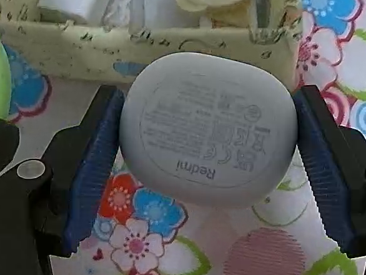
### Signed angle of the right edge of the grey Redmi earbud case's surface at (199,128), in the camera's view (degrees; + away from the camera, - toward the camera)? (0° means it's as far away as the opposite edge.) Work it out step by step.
Normal (right, down, forward): x=-0.15, y=-0.01, z=-0.99
Result: -6

